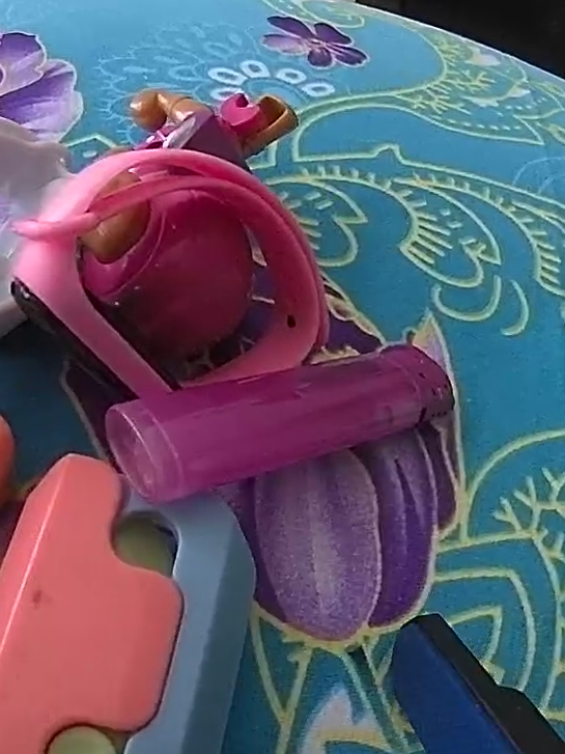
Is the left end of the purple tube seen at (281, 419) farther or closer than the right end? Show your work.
Ends: left (112, 463); right (448, 375)
Axis, right to left (right, down, forward): x=-0.76, y=0.16, z=-0.62
Result: closer

